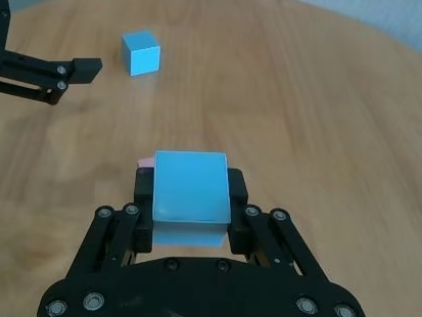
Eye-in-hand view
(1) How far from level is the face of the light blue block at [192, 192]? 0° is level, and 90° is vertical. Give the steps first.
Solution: Normal (right, down, forward): [0.12, -0.44, -0.89]
Up: [0.15, -0.62, -0.77]
Result: 13 degrees.
